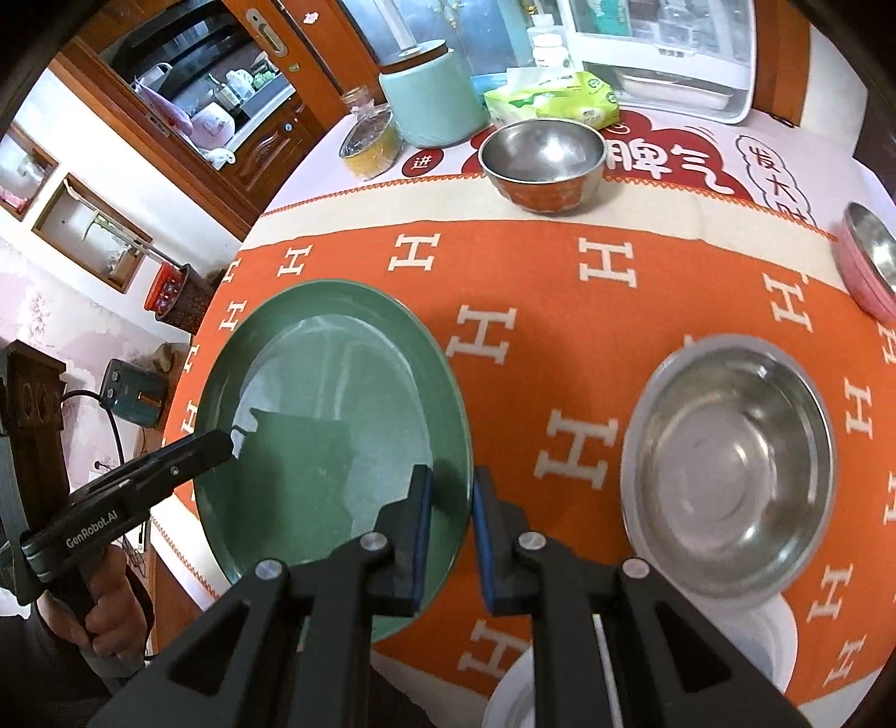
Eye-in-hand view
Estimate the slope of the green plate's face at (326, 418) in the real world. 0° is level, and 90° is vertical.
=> 13°
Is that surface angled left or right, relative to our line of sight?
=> left
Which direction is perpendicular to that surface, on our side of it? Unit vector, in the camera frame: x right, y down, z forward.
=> [-0.33, -0.17, -0.93]
